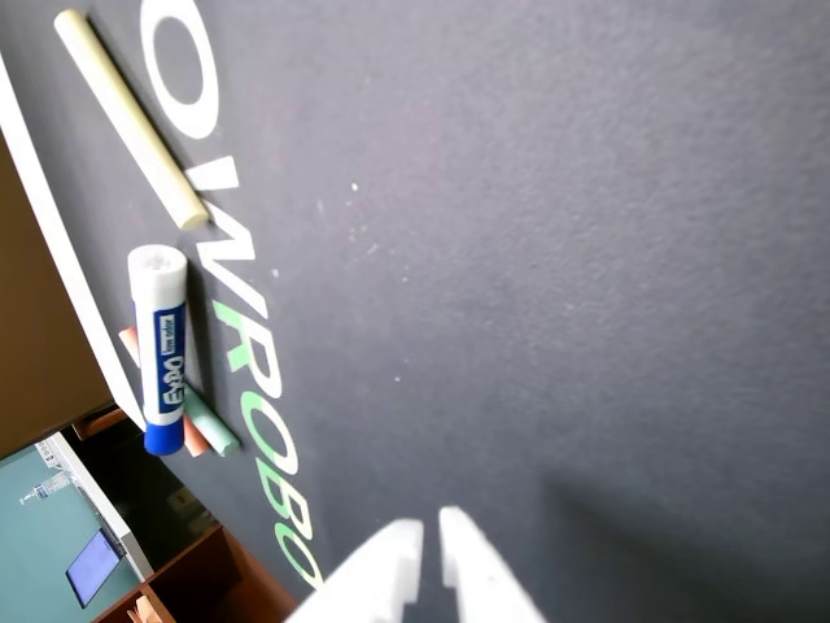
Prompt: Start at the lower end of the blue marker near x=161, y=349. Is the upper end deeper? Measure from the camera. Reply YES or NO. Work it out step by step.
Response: Ends: upper x=156, y=246; lower x=167, y=454
Axis, lower to upper (right, down, forward): (0.31, -0.74, -0.60)
Result: NO

